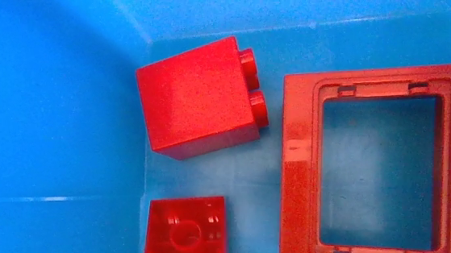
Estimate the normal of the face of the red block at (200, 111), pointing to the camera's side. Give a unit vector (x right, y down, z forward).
x=-0.18, y=-0.07, z=-0.98
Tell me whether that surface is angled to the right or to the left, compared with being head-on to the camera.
Left
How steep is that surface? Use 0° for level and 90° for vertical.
7 degrees
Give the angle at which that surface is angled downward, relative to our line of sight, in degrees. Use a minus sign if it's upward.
-7
